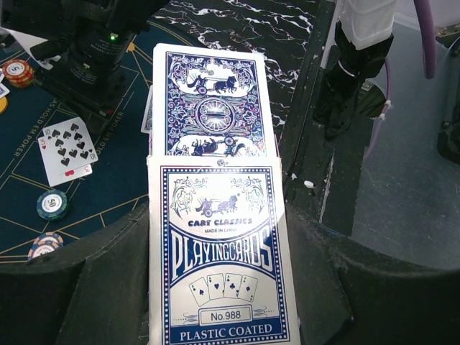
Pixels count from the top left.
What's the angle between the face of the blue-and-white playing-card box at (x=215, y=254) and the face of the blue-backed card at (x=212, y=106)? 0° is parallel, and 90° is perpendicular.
2°
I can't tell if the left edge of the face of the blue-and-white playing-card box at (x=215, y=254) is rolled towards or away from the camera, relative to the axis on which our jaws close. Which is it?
towards the camera
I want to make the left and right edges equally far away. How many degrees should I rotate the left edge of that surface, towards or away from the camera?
turn it 8° away from the camera
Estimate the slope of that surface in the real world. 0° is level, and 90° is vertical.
4°
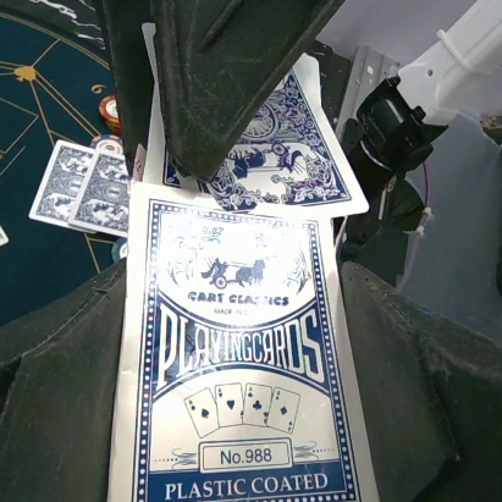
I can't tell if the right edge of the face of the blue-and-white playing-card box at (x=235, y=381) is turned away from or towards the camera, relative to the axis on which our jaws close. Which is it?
away from the camera
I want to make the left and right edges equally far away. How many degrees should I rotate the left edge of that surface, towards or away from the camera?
turn it 14° away from the camera
